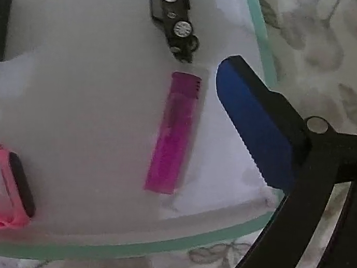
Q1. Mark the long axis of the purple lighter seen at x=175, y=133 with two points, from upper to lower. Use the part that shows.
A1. x=188, y=73 and x=158, y=192

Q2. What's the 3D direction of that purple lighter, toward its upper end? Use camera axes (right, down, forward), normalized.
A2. (0.20, -0.98, 0.07)

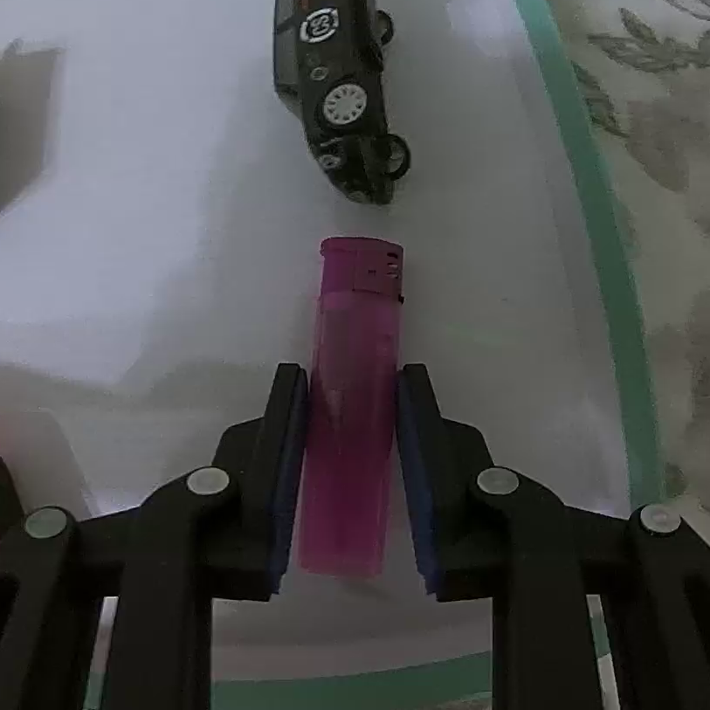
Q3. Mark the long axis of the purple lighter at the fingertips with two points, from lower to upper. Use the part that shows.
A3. x=334, y=575 and x=369, y=238

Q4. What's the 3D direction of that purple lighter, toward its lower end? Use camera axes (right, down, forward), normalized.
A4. (-0.10, 0.99, -0.04)

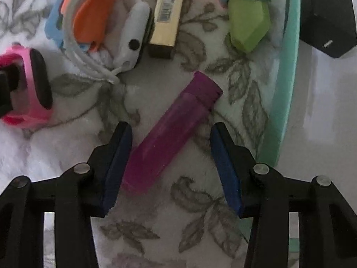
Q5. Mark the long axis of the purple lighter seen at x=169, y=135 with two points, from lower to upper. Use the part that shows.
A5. x=125, y=189 and x=211, y=79

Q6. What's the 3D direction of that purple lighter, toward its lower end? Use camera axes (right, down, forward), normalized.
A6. (-0.61, 0.79, 0.03)

